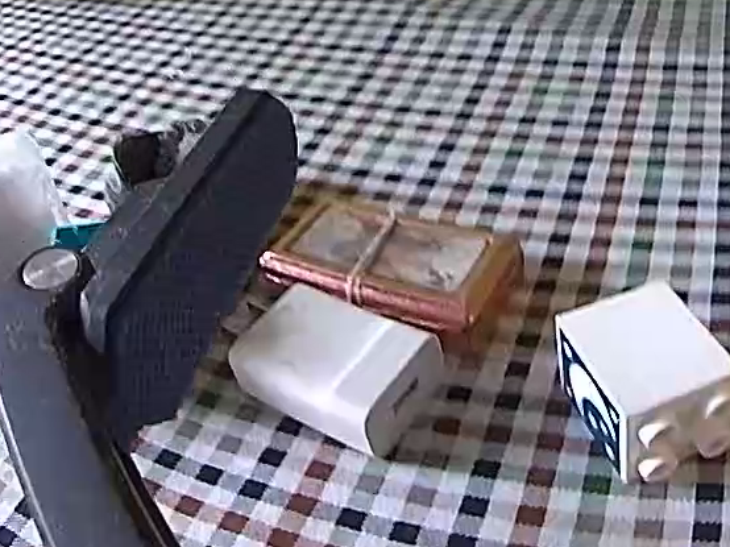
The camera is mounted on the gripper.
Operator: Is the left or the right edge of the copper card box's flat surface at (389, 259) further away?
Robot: Left.
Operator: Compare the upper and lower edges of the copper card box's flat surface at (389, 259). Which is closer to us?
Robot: Lower.
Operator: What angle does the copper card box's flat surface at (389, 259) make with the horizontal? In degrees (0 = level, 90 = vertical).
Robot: 3 degrees.
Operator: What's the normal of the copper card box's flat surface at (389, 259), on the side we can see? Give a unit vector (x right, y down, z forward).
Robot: x=-0.15, y=-0.76, z=-0.63
